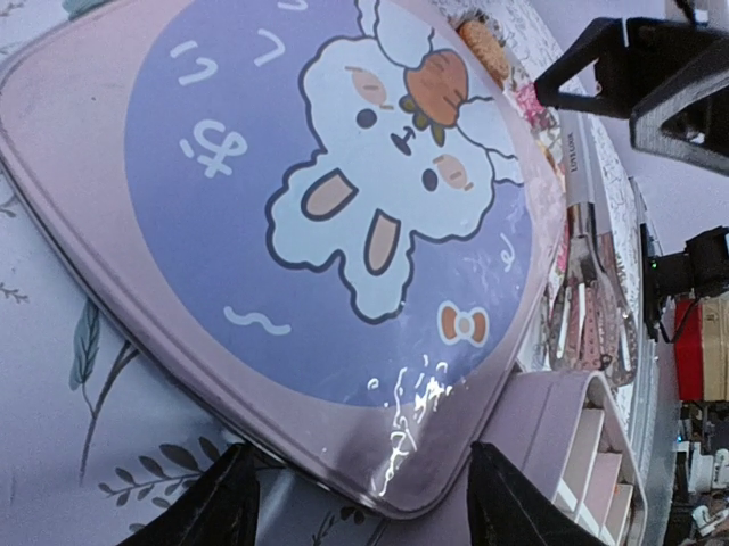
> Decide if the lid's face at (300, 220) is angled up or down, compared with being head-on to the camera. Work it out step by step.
Normal (right, down, forward): (0.54, -0.18, -0.82)
Result: Up.
